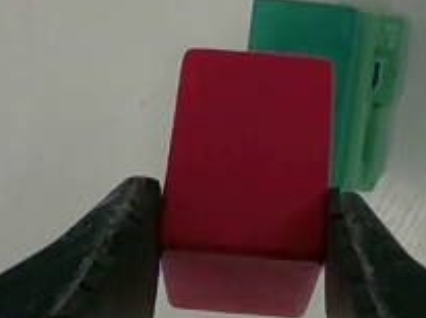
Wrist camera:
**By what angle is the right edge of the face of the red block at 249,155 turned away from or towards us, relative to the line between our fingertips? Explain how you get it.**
Normal (right, down, forward): (-0.01, -0.39, -0.92)
Line between the fingertips: (1.00, 0.01, -0.08)
Result: away by 4°

